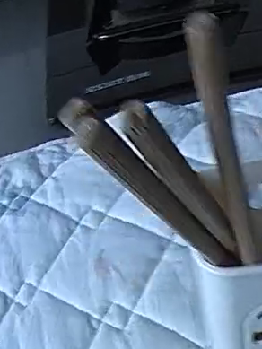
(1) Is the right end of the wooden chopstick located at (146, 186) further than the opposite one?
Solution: Yes.
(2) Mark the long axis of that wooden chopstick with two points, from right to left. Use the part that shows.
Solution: (230, 268) and (65, 104)
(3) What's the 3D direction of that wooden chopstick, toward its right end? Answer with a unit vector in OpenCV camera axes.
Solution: [0.46, 0.44, 0.77]
